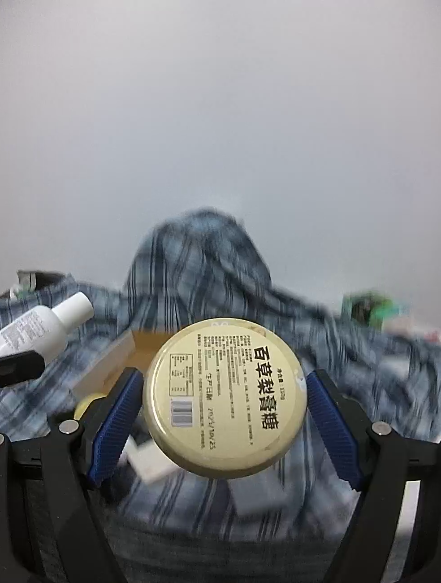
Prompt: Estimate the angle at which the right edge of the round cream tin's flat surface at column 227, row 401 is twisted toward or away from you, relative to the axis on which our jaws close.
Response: 0°

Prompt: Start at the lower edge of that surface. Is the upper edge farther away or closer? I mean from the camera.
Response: Farther away

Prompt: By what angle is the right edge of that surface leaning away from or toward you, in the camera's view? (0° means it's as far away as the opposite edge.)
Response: 2° away

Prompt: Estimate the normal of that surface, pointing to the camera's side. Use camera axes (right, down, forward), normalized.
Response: (0.01, -0.57, -0.82)

